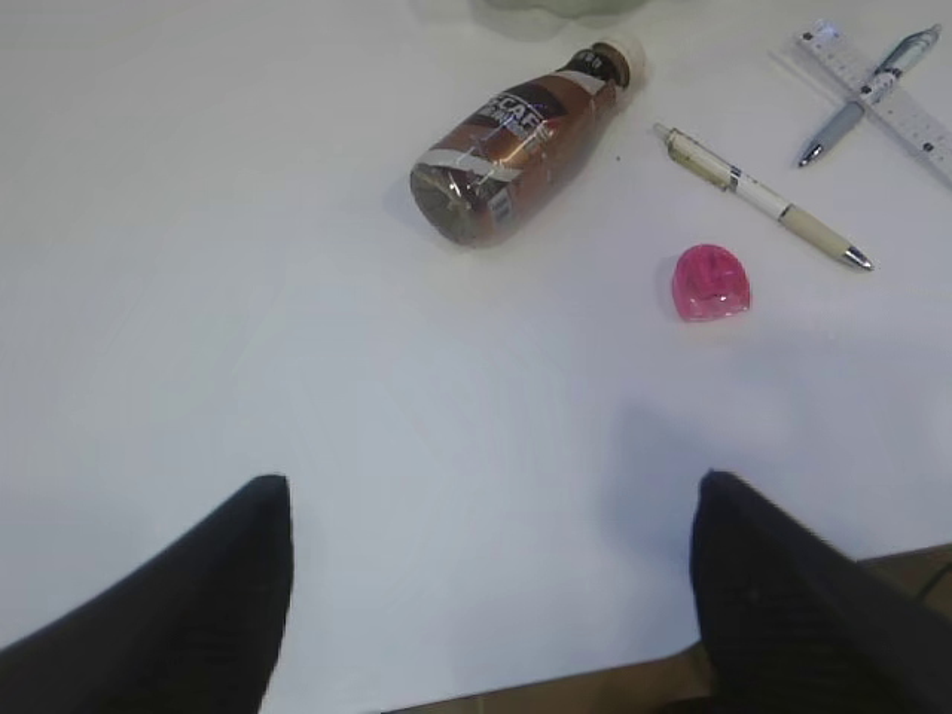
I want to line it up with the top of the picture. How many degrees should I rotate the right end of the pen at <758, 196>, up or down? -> turn it 33 degrees up
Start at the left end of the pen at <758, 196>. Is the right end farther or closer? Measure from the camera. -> closer
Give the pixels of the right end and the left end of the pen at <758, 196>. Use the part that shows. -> <872, 268> and <653, 128>
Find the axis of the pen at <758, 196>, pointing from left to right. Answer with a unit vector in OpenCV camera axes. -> (0.70, 0.62, -0.35)
